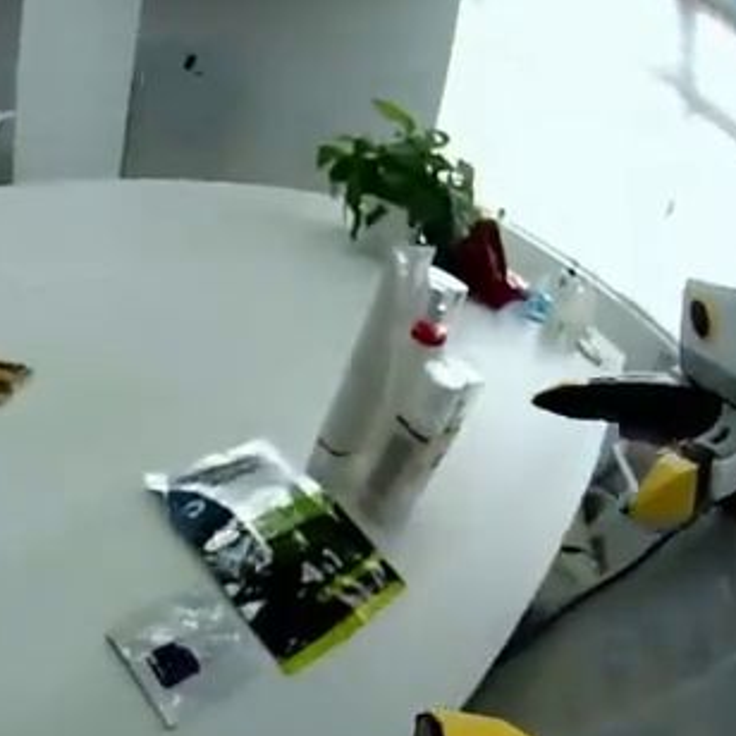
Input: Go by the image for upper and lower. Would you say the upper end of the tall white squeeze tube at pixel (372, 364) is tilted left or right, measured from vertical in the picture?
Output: right
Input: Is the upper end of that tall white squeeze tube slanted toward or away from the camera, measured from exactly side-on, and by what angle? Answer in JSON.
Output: {"direction": "toward", "degrees": 24}
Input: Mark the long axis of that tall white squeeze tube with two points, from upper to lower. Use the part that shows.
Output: (414, 240) and (321, 486)
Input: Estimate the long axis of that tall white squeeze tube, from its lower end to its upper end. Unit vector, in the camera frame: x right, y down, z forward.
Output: [0.35, -0.85, -0.39]
